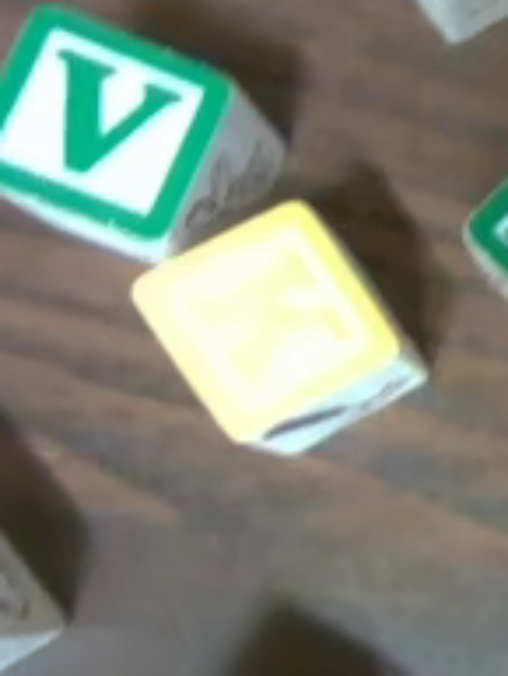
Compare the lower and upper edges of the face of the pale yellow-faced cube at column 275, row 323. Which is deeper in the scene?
Upper
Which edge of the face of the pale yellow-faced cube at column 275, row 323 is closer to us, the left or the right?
Right
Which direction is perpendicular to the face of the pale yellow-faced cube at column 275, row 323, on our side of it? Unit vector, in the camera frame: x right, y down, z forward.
x=-0.26, y=-0.14, z=-0.96
